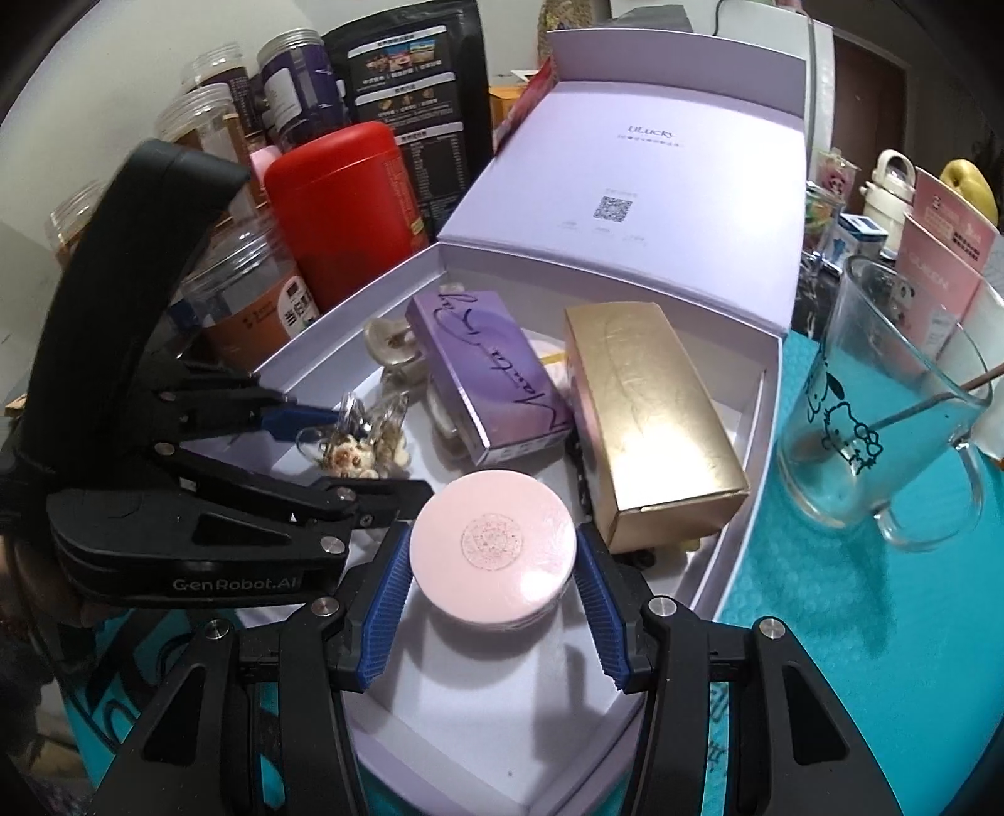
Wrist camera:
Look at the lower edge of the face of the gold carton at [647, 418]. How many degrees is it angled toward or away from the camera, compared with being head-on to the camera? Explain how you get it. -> Normal (right, down, forward): (-0.13, -0.66, -0.74)
Result: 41 deg toward
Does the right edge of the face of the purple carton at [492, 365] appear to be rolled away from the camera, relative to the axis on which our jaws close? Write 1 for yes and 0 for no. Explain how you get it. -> Normal (right, down, forward): (0.37, -0.55, -0.75)
Line between the fingertips: (1.00, 0.00, 0.02)
Result: 1
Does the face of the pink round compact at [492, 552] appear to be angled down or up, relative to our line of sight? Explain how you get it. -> Normal (right, down, forward): (-0.10, -0.65, -0.75)
Result: Up
